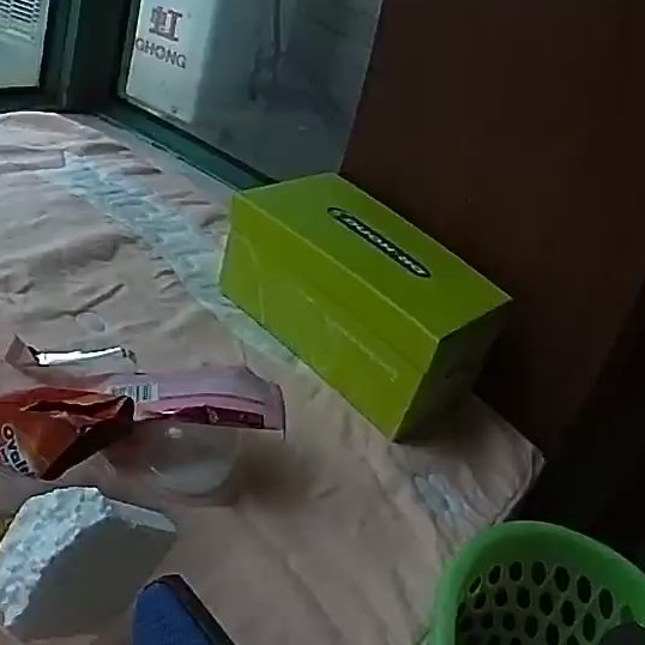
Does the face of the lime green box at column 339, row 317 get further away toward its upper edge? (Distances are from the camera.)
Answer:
no
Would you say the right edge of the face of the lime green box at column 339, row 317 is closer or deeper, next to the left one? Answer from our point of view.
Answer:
closer
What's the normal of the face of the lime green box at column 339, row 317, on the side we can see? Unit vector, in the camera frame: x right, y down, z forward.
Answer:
x=-0.61, y=0.22, z=-0.76
